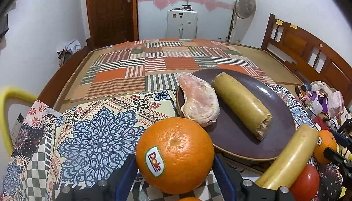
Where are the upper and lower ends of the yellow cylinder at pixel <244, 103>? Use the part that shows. <216, 76> and <268, 133>
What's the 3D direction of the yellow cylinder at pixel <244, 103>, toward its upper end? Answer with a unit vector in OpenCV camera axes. x=-0.36, y=-0.62, z=0.69
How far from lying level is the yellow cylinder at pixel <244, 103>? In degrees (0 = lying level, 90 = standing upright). 2°
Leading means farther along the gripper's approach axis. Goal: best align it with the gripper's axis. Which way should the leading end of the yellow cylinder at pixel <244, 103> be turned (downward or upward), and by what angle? turn it down by 35°
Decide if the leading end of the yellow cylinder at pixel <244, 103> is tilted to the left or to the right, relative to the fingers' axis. left
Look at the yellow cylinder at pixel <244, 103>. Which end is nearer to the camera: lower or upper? lower
